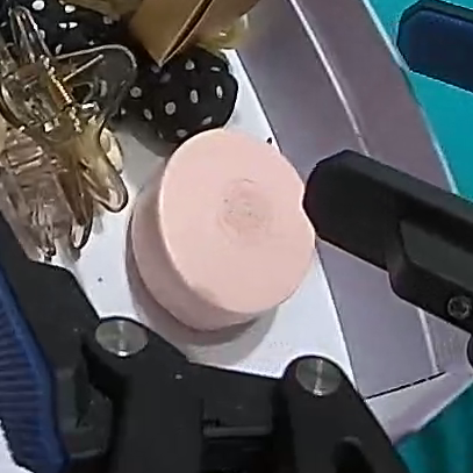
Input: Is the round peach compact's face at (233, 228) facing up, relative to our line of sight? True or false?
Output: true
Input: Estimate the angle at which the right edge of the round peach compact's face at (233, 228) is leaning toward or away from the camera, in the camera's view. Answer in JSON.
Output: {"direction": "away", "degrees": 32}
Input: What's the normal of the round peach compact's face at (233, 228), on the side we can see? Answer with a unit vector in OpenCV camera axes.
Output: (0.51, -0.28, -0.81)
